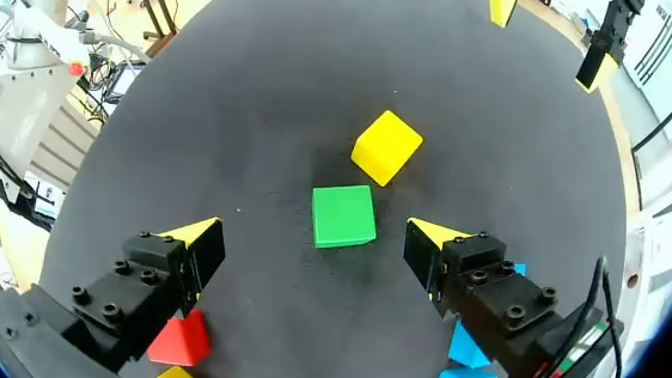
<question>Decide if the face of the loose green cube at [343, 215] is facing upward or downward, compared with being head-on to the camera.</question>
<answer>up</answer>
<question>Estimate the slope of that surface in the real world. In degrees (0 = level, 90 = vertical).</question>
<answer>0°</answer>
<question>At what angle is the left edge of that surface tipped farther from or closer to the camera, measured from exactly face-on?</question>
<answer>7° closer</answer>
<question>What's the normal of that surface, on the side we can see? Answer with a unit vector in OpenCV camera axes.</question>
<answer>[0.10, -0.28, -0.95]</answer>
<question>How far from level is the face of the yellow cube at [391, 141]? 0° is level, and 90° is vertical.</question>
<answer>4°</answer>
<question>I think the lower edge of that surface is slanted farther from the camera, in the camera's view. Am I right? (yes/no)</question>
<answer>no</answer>
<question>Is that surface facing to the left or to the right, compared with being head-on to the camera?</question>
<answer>right</answer>
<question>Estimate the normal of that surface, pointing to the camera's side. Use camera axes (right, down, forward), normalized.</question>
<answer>[0.08, -0.21, -0.97]</answer>
